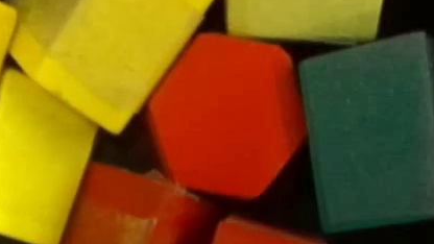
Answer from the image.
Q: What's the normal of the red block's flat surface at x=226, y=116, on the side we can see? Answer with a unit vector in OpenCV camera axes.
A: (0.01, 0.01, -1.00)
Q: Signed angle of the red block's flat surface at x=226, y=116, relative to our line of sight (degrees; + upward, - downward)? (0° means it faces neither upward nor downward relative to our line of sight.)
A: 0
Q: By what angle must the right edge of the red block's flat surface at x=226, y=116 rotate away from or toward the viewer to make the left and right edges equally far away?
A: turn it toward the viewer by 1°
